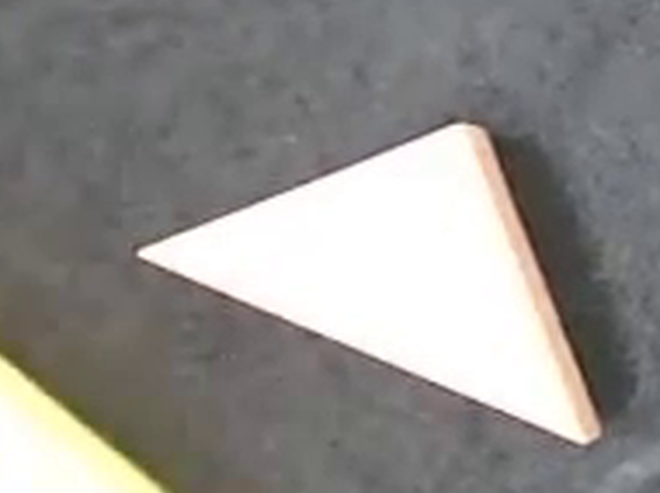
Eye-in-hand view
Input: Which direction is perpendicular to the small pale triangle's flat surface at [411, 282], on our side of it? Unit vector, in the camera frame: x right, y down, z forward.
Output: (-0.46, 0.10, -0.88)
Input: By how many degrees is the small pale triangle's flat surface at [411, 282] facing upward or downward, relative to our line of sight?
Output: Down by 8 deg
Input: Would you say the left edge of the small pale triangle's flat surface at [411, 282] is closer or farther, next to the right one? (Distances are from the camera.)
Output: Farther
